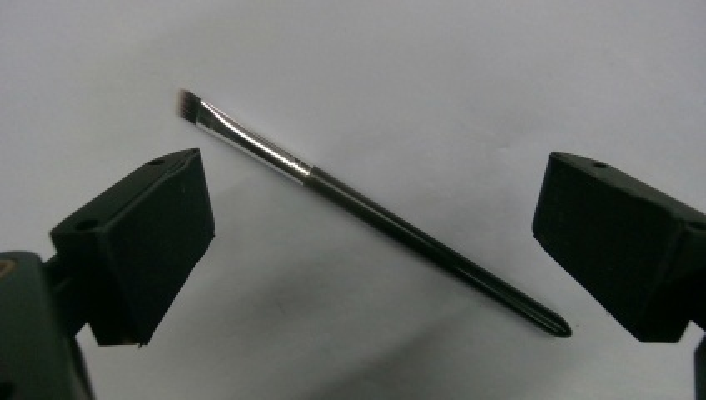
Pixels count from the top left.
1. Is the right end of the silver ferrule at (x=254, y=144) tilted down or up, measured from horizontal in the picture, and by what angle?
30 deg down
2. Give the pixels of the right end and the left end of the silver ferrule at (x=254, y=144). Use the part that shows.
(x=307, y=175) and (x=196, y=110)
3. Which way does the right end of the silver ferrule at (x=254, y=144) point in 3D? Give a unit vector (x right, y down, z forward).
x=0.86, y=0.50, z=0.04
